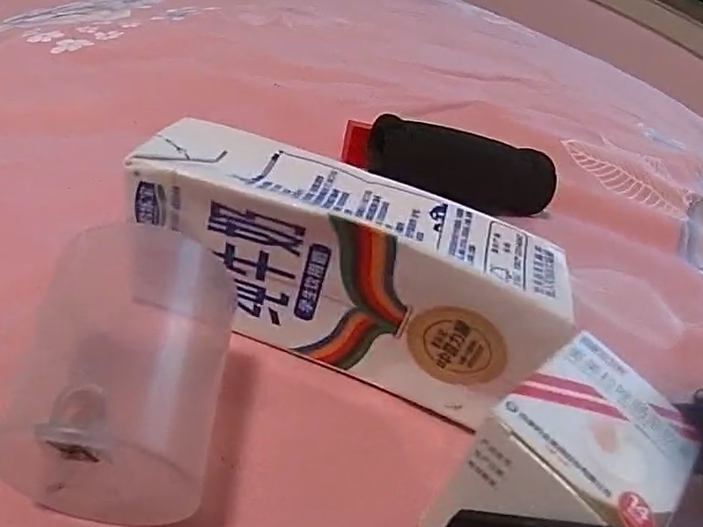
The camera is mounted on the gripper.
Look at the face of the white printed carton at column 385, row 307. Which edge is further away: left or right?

Left

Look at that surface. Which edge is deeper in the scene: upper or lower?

Lower

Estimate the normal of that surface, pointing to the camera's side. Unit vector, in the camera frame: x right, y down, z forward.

x=-0.25, y=0.47, z=-0.85

